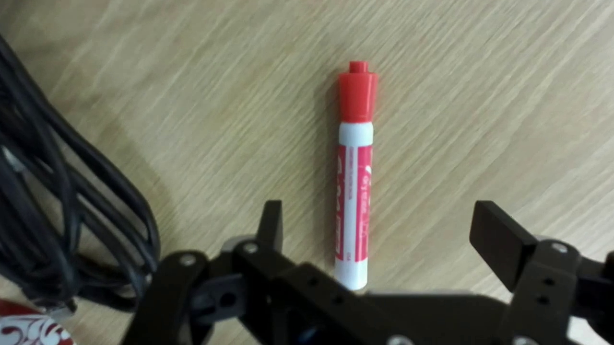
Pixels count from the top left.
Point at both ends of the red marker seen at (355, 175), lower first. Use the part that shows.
(350, 289) and (360, 61)

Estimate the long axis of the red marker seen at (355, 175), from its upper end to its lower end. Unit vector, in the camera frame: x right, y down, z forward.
(0.00, 0.95, 0.30)

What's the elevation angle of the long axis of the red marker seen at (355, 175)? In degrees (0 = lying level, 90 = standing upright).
1 degree.

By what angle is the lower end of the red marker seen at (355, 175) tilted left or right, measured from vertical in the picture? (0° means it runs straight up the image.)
3 degrees left.

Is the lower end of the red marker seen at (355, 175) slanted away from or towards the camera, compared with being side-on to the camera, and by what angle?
20 degrees away from the camera.

